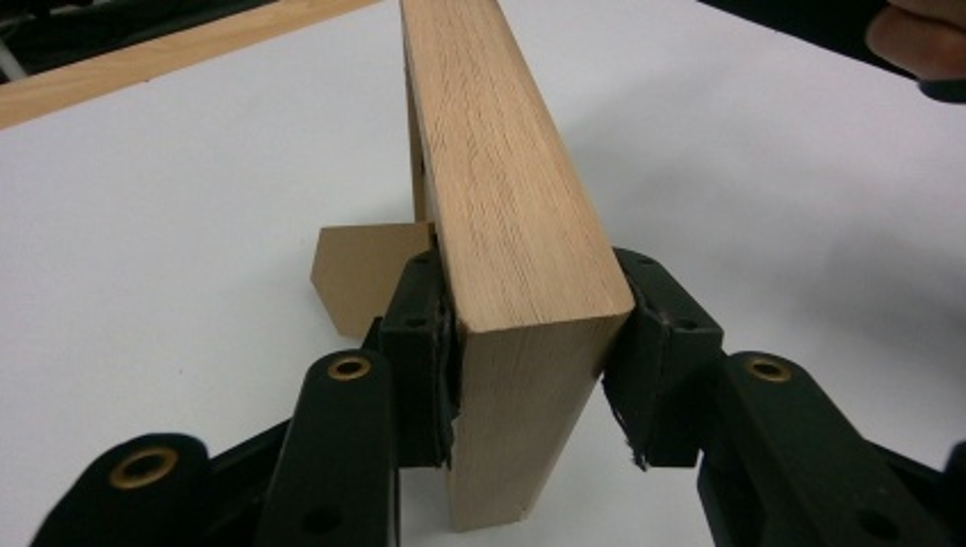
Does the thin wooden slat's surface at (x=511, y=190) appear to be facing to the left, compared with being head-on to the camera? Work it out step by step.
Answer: Normal (right, down, forward): (0.08, -0.60, -0.80)
Result: No
